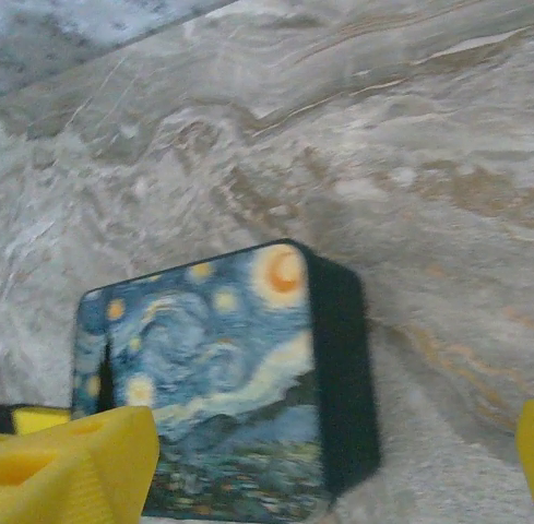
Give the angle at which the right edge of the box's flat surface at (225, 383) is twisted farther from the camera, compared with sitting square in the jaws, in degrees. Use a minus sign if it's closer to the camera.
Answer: -26
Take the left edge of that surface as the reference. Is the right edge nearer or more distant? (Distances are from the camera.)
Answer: nearer
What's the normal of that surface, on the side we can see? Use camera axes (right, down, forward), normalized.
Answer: (-0.57, -0.18, -0.80)
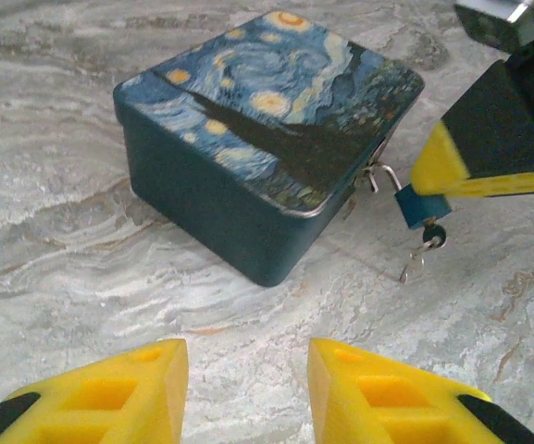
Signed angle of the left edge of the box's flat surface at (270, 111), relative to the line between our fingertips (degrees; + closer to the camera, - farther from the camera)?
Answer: 8
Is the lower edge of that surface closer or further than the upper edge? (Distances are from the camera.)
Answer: closer
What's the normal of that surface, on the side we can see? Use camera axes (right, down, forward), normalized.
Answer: (0.18, -0.57, -0.80)
